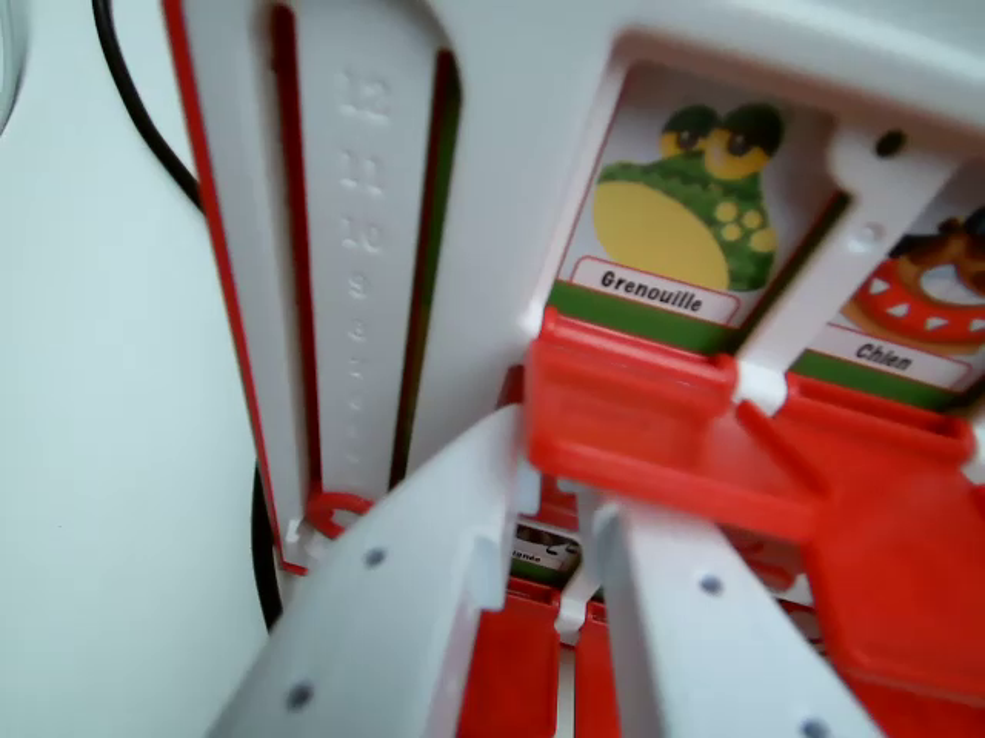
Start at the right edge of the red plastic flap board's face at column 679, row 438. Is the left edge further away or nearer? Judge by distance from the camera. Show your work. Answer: Normal (right, down, forward): x=0.22, y=-0.87, z=-0.43
Result: nearer
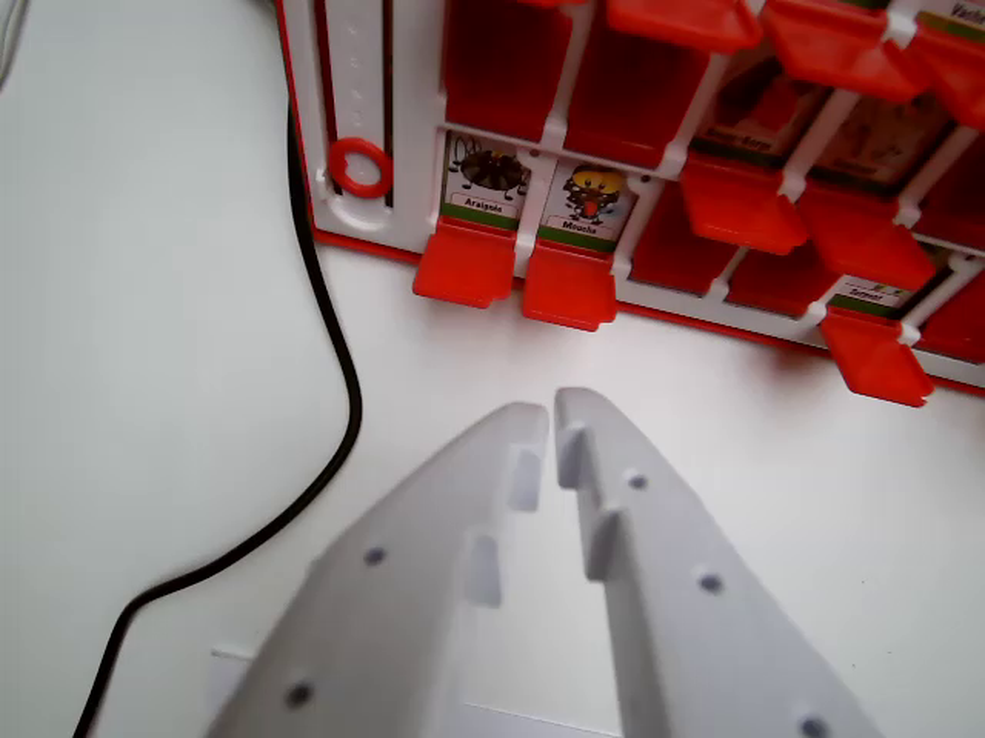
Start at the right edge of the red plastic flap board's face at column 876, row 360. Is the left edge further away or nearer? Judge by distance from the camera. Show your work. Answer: Normal (right, down, forward): x=0.12, y=-0.69, z=-0.72
Result: nearer
